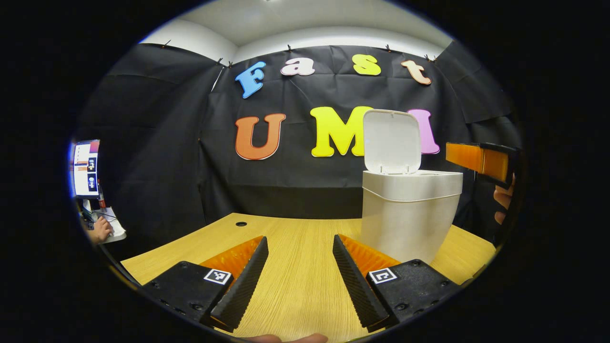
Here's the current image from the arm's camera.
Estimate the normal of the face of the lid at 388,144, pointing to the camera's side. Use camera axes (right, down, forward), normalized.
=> (-0.10, 0.09, -0.99)
